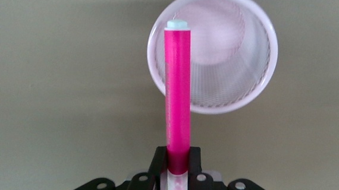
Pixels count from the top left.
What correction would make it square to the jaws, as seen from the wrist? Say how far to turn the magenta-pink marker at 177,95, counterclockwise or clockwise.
Turn it 2° counterclockwise
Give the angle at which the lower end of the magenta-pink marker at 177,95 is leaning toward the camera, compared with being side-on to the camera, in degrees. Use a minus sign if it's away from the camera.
-22
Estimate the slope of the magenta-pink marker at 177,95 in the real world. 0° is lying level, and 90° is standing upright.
8°
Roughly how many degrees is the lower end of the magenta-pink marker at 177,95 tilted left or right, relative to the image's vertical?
0°
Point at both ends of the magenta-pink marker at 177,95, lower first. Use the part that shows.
177,174 and 178,19
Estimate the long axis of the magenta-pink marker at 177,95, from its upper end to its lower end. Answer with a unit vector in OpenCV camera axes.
[0.01, 0.94, 0.33]
